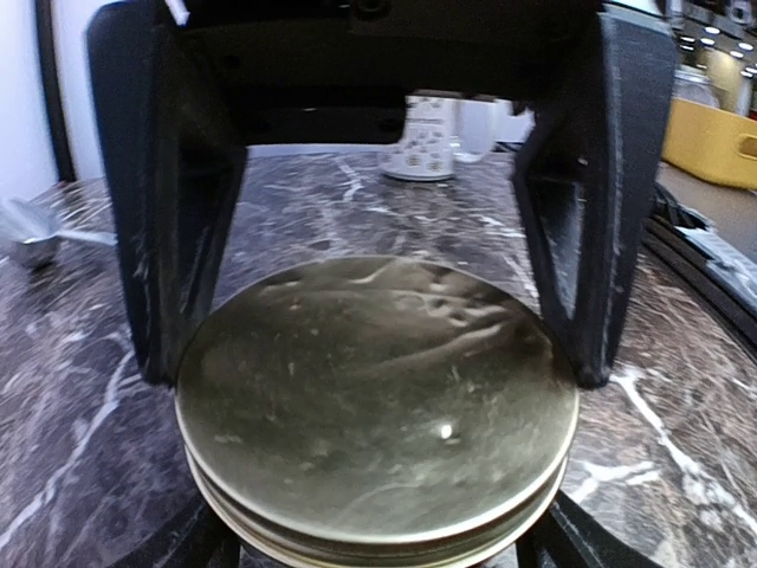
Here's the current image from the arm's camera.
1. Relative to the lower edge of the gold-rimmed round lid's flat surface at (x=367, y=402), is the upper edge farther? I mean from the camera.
yes
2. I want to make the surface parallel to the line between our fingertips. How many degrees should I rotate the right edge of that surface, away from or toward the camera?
turn it 2° toward the camera
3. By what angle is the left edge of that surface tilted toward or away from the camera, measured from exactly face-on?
1° toward
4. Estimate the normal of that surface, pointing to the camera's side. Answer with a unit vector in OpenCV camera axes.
[0.03, -0.80, -0.59]
